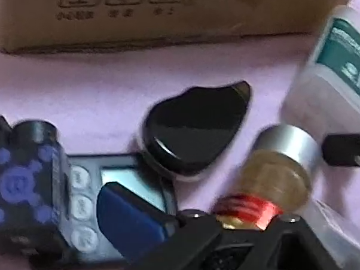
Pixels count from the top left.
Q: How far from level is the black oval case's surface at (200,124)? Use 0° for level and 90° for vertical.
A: 9 deg
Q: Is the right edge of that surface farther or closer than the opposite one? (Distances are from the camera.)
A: farther
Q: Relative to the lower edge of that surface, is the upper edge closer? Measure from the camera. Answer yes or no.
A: no
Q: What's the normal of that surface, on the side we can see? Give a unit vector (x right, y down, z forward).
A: [0.44, -0.59, -0.68]
